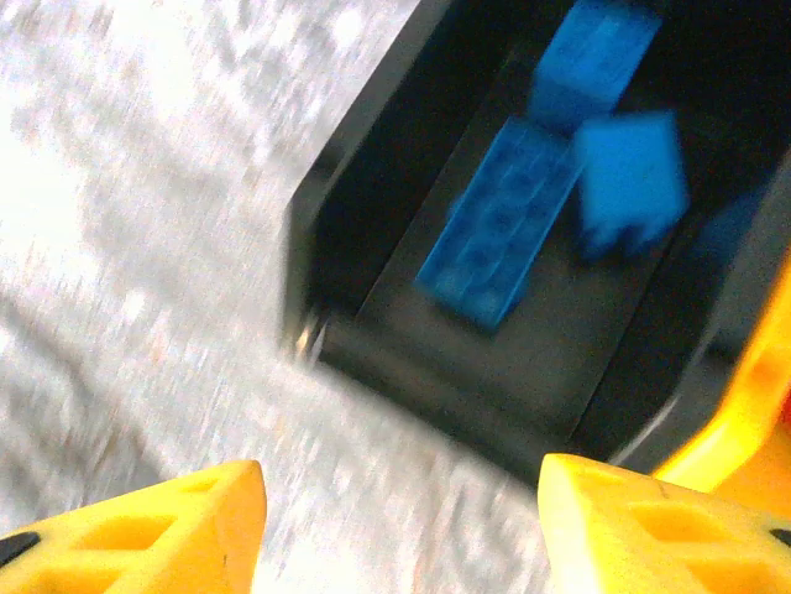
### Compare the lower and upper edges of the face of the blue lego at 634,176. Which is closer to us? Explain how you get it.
Normal (right, down, forward): [-0.18, -0.20, -0.96]
Result: The lower edge

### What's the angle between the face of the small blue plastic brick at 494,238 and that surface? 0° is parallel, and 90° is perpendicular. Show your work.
Normal (right, down, forward): [-0.12, -0.18, -0.98]
Other normal: [-0.18, -0.20, -0.96]
Result: 3 deg

